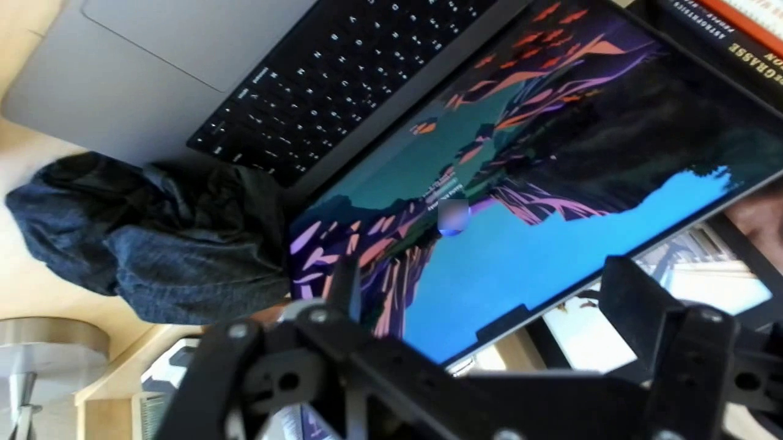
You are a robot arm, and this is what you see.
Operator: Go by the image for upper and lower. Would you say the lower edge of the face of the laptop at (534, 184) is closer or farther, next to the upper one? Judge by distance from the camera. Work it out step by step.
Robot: Normal (right, down, forward): (-0.63, -0.44, -0.64)
Result: closer
